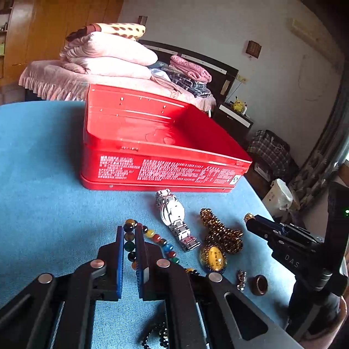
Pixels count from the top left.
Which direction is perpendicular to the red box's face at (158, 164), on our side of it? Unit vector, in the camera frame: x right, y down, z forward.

(0.35, 0.68, -0.64)

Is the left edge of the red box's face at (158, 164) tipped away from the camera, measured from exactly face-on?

no

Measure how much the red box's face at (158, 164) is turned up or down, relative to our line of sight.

down by 42°

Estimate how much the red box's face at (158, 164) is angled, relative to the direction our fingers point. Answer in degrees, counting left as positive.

-12

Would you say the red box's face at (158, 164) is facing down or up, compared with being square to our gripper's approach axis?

down

